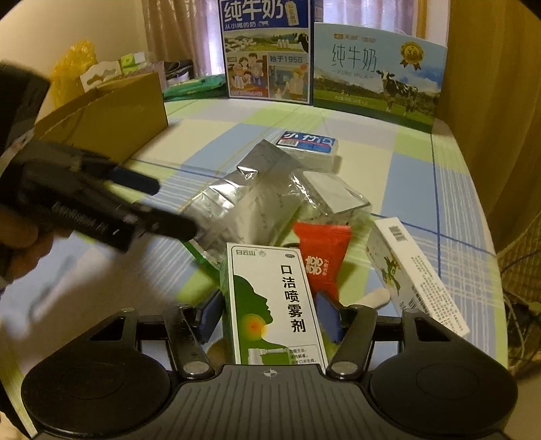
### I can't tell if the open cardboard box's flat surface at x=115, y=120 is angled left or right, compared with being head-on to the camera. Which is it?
Right.

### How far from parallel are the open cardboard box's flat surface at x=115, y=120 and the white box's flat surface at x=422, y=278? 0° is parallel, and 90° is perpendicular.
85 degrees.

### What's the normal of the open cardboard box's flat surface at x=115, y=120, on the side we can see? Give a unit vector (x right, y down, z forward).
x=0.96, y=0.19, z=-0.20

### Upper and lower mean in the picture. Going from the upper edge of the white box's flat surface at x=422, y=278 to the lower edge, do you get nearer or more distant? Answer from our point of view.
Nearer.

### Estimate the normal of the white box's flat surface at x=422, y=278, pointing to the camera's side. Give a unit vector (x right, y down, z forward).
x=-0.09, y=-0.74, z=-0.67

